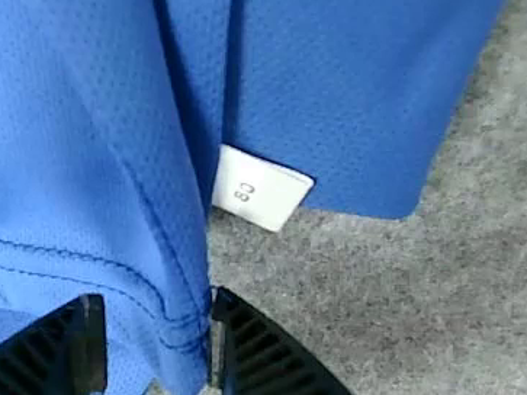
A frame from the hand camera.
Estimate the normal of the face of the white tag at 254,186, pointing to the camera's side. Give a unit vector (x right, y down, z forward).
[-0.10, 0.62, -0.78]
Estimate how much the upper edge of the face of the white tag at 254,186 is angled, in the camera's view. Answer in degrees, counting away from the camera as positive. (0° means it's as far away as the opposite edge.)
-38
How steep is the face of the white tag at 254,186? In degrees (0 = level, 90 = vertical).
23°
